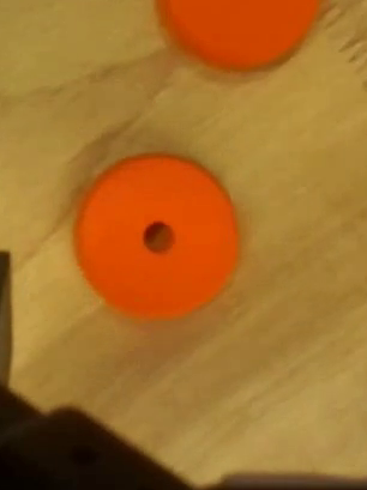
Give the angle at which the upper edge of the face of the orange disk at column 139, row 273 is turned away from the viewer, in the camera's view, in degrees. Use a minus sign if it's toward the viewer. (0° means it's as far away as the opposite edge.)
-8
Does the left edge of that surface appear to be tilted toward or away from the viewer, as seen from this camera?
toward
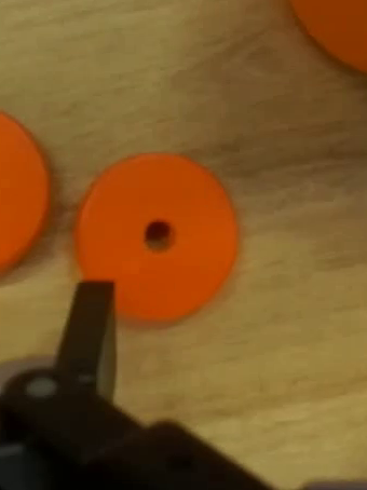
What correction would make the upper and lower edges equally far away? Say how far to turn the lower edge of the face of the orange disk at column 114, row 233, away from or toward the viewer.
turn it away from the viewer by 2°
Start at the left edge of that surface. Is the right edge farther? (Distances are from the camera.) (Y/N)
Y
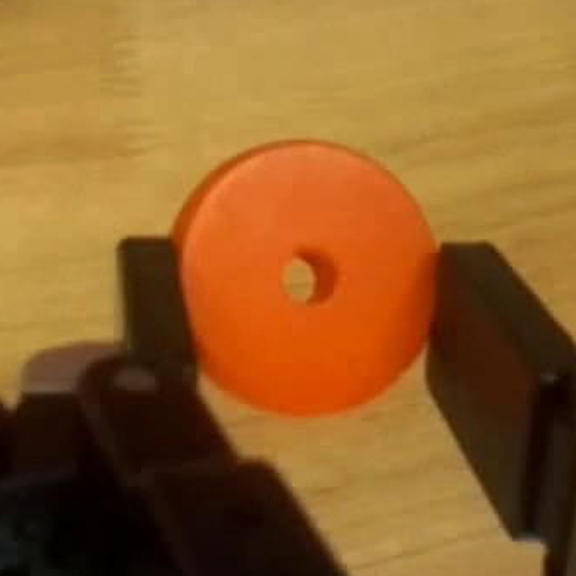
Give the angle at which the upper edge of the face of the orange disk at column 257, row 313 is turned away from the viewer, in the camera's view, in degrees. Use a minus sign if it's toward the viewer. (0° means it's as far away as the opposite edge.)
0
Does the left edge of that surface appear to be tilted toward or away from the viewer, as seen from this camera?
toward
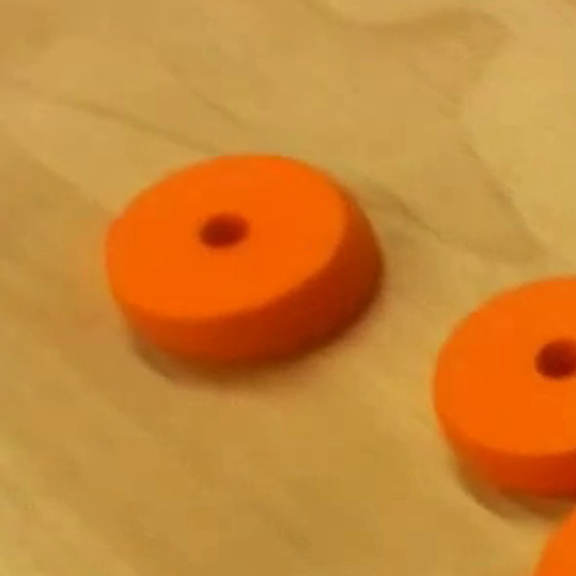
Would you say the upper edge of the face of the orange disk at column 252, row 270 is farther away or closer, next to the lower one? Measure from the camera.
farther away
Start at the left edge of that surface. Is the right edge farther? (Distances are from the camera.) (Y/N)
N
